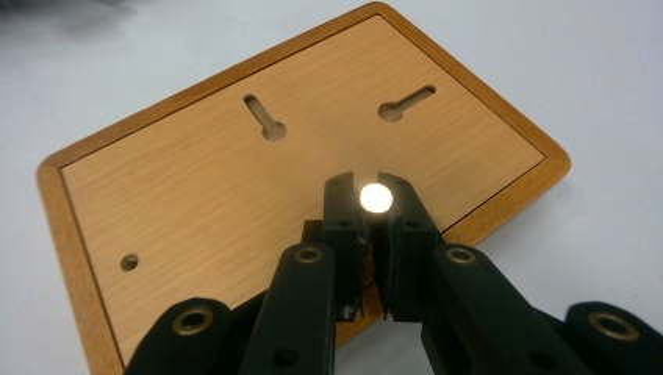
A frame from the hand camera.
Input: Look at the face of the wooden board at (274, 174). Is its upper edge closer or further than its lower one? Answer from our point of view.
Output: Further.
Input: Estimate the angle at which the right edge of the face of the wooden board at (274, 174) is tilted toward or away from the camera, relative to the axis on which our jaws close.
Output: 2° toward.
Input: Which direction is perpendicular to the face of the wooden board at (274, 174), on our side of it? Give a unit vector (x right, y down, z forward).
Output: x=-0.03, y=-0.46, z=-0.89
